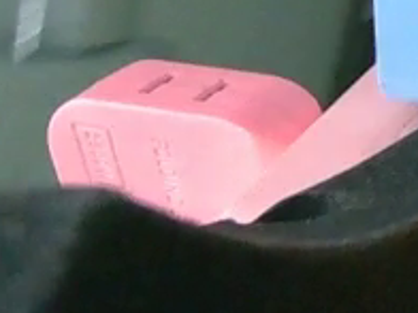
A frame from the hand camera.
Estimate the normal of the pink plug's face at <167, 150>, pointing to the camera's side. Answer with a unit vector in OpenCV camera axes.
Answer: [-0.64, 0.46, -0.61]
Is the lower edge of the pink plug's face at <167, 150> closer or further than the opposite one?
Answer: further
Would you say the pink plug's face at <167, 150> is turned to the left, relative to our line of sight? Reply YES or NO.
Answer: YES
